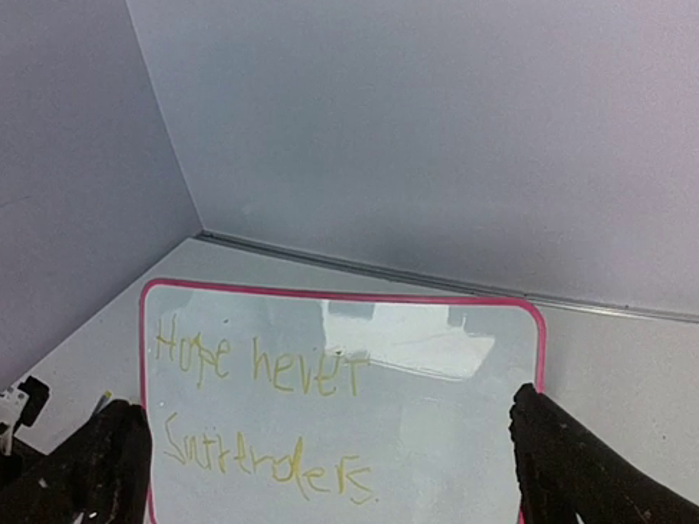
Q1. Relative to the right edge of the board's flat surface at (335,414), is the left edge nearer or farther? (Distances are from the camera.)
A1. Farther

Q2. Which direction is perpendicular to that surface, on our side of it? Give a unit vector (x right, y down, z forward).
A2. (-0.31, 0.04, -0.95)

